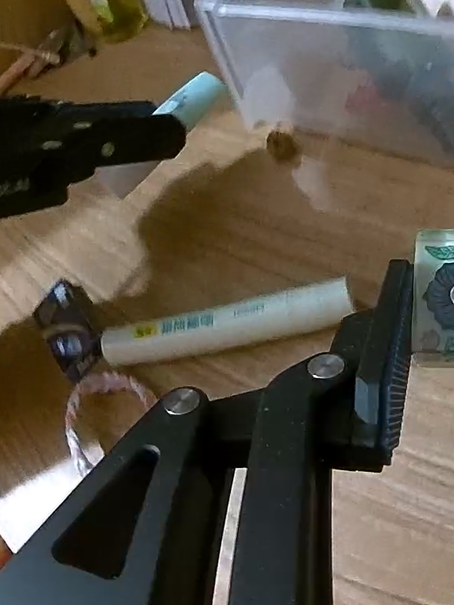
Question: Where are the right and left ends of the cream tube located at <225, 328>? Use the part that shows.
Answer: <351, 297> and <101, 352>

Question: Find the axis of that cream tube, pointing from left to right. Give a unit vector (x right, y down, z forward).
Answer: x=0.90, y=-0.23, z=-0.36

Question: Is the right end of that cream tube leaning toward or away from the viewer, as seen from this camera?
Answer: toward

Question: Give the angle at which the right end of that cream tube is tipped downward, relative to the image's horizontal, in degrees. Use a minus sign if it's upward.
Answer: -12

